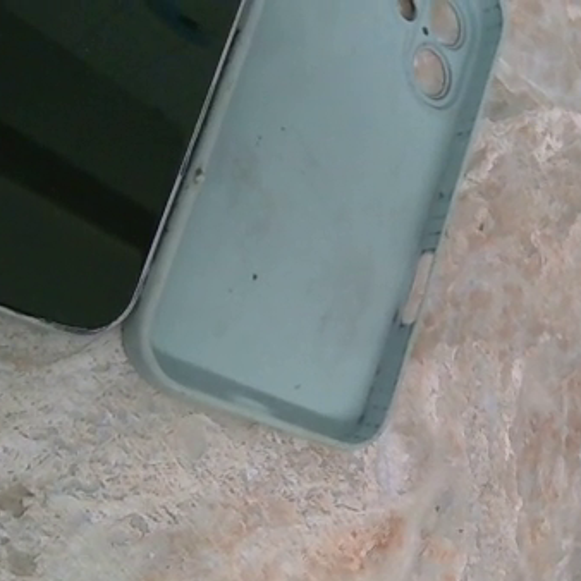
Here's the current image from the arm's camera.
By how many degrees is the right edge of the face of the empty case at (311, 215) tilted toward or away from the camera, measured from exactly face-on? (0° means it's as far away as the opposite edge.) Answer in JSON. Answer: {"direction": "away", "degrees": 36}
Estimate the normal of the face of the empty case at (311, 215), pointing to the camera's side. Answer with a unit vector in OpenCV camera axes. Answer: [0.55, -0.05, -0.83]
